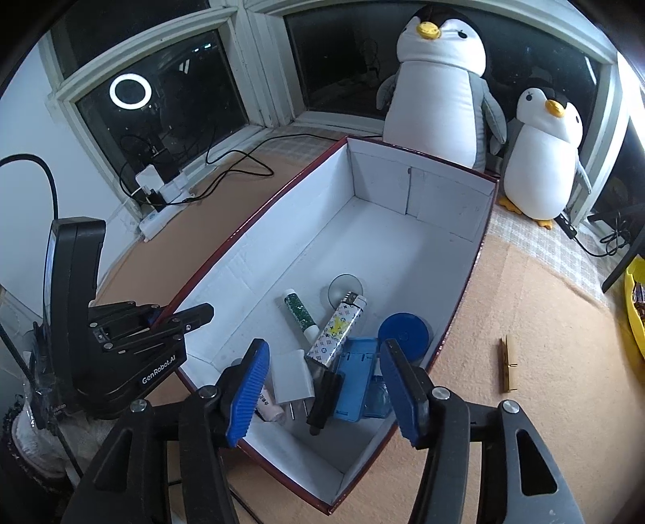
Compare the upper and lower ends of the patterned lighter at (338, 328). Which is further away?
upper

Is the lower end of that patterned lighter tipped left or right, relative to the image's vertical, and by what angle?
left by 33 degrees

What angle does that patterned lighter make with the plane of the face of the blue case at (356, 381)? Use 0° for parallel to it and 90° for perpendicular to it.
13 degrees

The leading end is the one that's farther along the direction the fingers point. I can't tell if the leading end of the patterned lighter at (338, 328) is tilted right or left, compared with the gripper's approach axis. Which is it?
right

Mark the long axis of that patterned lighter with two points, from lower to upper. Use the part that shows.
(316, 361) and (359, 294)

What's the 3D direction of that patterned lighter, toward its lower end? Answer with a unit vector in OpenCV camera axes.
[-0.52, 0.66, -0.54]

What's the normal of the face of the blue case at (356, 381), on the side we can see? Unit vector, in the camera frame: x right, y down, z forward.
[-0.58, -0.58, -0.56]

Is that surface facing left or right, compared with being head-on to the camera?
left

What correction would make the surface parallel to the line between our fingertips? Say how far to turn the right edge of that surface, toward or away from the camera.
turn it away from the camera by 36 degrees

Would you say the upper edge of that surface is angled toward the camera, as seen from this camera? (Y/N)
N

